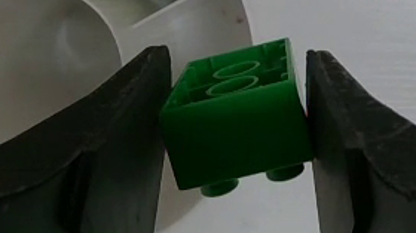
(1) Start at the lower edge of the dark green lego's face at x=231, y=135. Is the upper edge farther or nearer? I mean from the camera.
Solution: Nearer.
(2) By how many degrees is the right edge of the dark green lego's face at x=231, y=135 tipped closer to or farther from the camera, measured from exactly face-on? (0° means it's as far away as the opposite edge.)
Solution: Closer by 4°.
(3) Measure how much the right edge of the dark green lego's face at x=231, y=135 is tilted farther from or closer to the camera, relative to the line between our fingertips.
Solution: Closer by 1°.
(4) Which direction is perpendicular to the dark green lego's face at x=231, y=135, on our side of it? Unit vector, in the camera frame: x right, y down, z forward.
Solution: x=-0.11, y=0.30, z=-0.95
